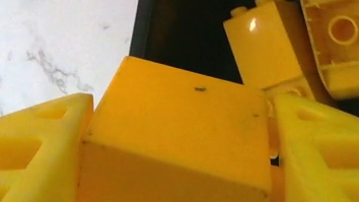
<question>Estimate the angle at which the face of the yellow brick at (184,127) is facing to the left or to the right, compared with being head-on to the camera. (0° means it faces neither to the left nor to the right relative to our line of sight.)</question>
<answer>7° right.</answer>
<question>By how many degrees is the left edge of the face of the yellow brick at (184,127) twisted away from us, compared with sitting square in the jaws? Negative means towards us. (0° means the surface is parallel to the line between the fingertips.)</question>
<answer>-4</answer>
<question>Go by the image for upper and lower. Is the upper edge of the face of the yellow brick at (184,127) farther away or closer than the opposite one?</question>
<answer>Farther away.</answer>
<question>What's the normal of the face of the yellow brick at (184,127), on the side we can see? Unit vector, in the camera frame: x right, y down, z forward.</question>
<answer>(0.08, -0.73, -0.68)</answer>
